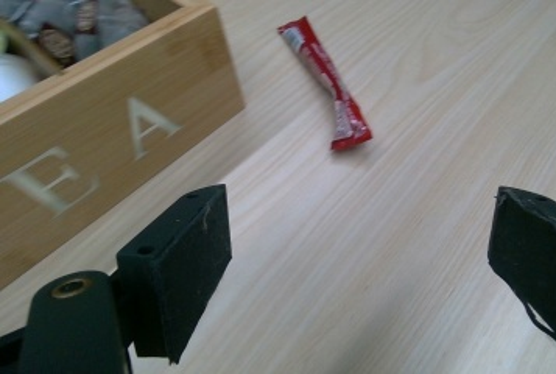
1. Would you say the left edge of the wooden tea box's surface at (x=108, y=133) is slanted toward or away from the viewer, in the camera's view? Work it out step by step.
Normal (right, down, forward): x=0.70, y=0.53, z=-0.48
Result: toward
